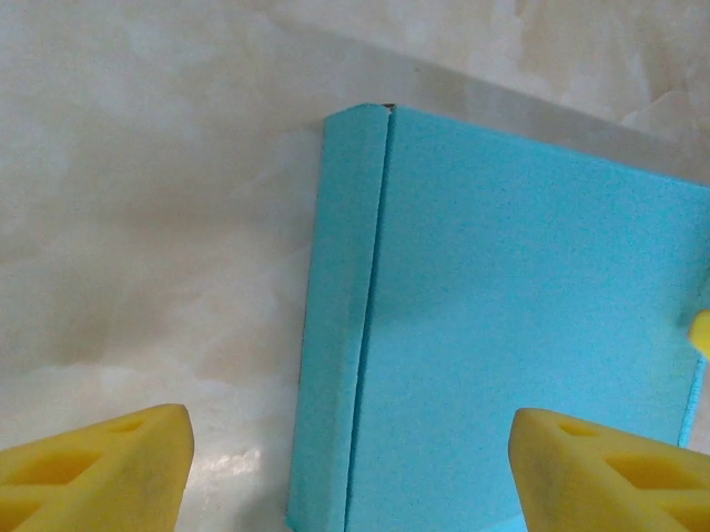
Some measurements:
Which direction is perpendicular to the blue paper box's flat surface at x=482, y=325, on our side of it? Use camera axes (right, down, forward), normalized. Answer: [0.48, 0.19, -0.86]
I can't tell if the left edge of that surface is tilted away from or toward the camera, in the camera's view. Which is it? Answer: toward
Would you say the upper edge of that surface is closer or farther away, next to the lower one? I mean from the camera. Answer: closer
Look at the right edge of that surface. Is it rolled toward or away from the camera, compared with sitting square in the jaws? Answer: away
